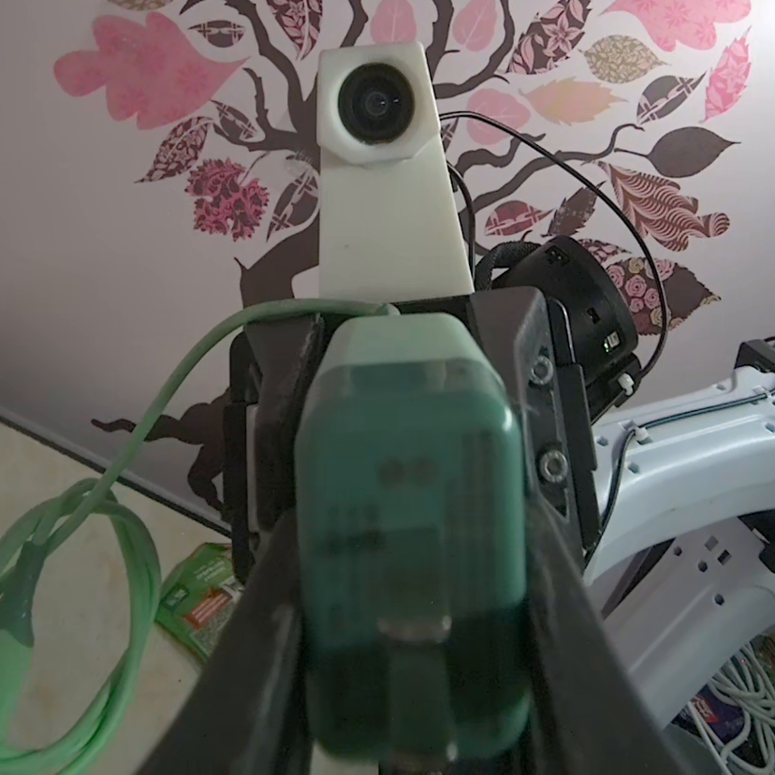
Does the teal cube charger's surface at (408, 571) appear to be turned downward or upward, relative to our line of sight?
Down.
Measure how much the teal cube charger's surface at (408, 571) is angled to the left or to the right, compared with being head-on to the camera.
Right by 2°.
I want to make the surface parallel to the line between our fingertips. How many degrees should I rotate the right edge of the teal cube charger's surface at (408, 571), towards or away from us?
0°.
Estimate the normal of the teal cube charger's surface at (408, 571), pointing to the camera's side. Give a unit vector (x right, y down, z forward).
x=-0.01, y=0.25, z=-0.97
